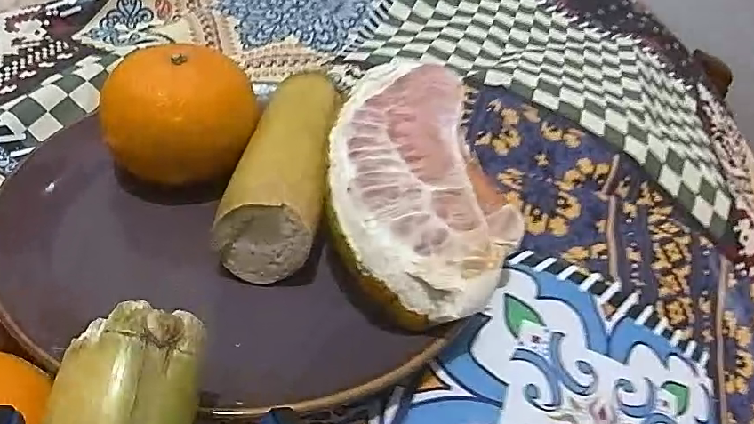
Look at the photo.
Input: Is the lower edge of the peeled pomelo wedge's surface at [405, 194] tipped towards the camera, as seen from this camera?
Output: yes
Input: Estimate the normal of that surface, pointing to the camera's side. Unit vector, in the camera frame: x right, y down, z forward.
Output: [-0.03, -0.63, -0.77]
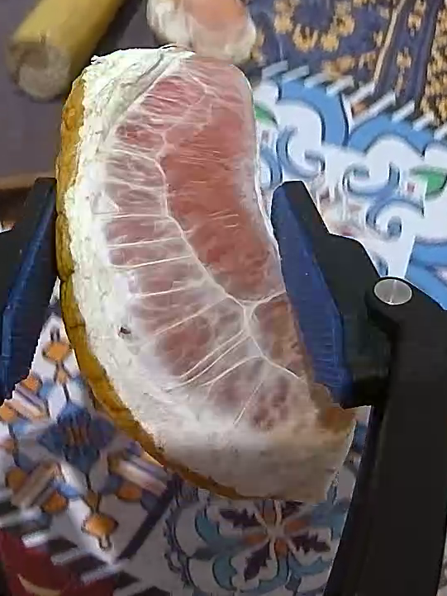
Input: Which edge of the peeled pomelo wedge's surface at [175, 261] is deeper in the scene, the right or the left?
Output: right
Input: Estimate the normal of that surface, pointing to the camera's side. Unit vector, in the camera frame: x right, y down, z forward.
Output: [0.29, -0.29, -0.91]
